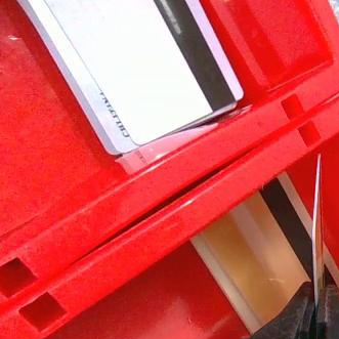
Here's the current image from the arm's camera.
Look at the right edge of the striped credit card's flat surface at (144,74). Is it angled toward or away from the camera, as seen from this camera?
away from the camera
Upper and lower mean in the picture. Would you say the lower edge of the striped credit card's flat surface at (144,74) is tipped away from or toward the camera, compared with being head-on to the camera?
toward the camera
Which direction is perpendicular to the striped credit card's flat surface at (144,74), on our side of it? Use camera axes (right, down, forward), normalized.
x=0.26, y=-0.11, z=-0.96
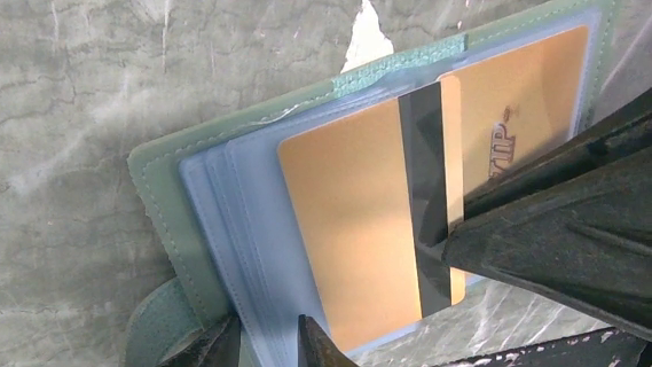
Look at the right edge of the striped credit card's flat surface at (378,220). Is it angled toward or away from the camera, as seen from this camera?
away from the camera
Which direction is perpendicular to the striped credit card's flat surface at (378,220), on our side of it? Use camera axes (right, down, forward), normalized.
x=0.39, y=0.31, z=-0.86
